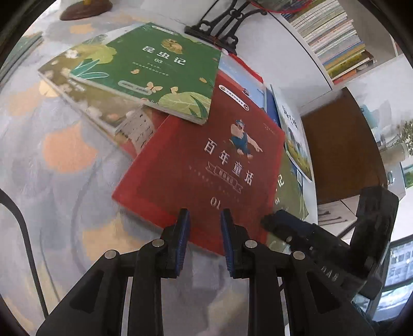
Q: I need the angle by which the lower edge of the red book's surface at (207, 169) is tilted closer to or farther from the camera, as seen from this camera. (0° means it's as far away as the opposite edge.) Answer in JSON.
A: {"direction": "closer", "degrees": 19}
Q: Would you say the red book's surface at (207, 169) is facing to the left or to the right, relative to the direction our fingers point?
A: Right.
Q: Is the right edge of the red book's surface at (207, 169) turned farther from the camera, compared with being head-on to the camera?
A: Yes.
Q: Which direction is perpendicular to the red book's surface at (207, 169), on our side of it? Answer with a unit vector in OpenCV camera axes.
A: [0.50, -0.29, -0.81]
